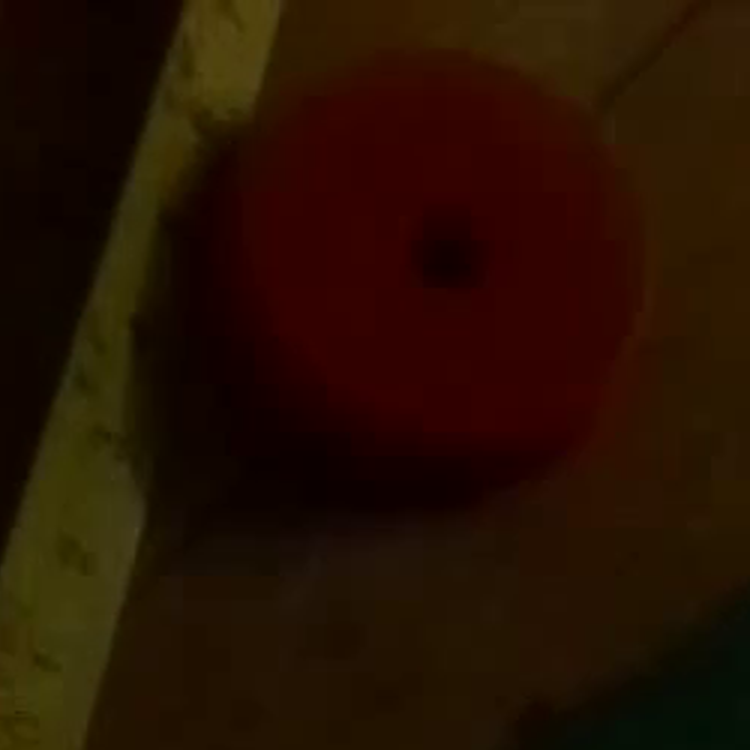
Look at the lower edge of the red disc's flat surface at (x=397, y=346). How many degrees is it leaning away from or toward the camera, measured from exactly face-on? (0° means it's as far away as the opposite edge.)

toward the camera by 29 deg

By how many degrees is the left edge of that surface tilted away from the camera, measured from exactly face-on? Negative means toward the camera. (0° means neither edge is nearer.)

-13

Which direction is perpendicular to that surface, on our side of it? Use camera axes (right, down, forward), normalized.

[0.18, -0.47, -0.86]

